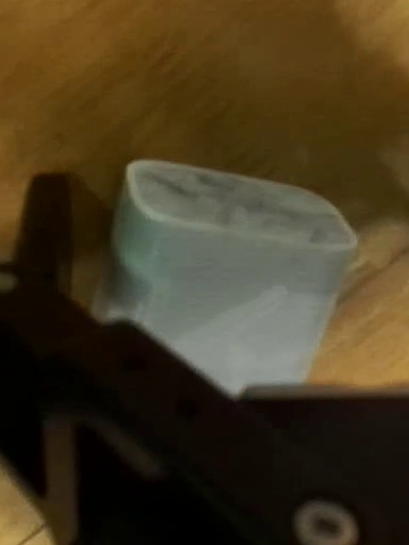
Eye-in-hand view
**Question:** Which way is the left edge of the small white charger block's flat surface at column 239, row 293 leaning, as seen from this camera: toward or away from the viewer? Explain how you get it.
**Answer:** Normal (right, down, forward): [0.20, 0.53, -0.82]
Result: toward

